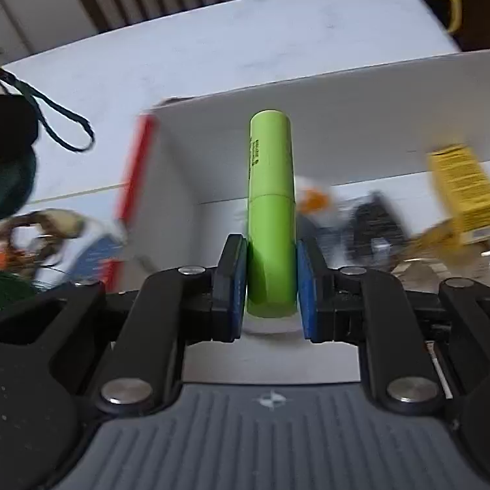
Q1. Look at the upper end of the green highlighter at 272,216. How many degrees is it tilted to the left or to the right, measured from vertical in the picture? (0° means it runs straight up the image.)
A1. 1° right

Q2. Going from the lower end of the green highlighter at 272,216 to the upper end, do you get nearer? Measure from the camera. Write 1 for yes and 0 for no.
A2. 0

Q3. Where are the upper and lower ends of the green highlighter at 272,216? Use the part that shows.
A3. 273,110 and 270,321

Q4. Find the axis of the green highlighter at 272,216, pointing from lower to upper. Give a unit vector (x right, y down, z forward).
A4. [0.04, -0.87, 0.49]

